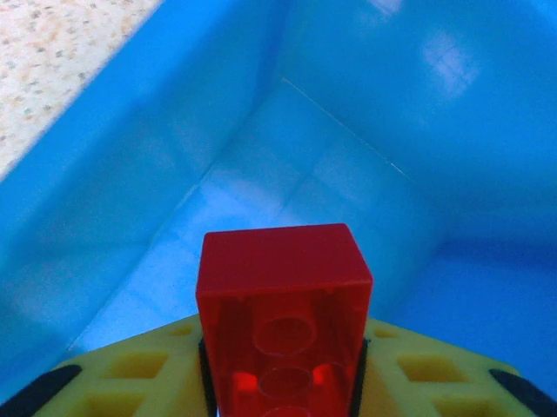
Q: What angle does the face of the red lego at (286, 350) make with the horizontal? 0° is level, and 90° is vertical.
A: 33°
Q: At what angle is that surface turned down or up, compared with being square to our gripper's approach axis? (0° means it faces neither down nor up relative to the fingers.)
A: 0°
